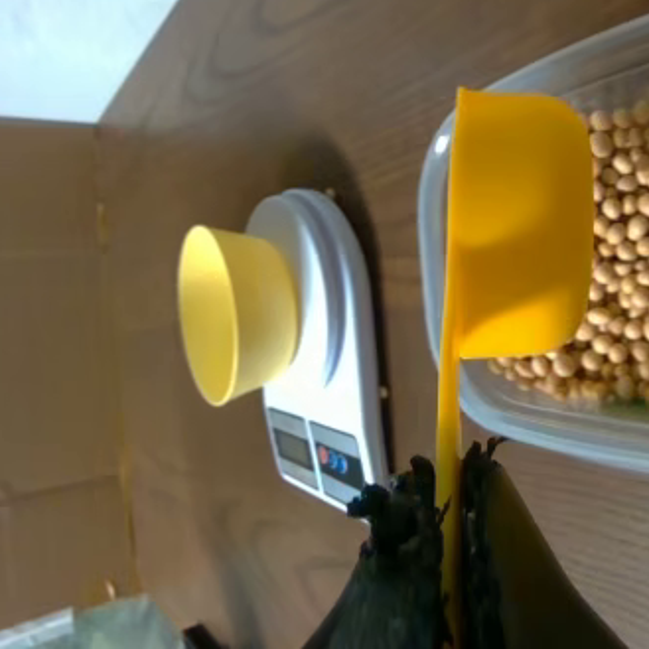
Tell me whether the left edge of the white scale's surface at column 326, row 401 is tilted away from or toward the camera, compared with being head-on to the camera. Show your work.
Normal (right, down, forward): [-0.86, 0.23, -0.46]
Result: Away
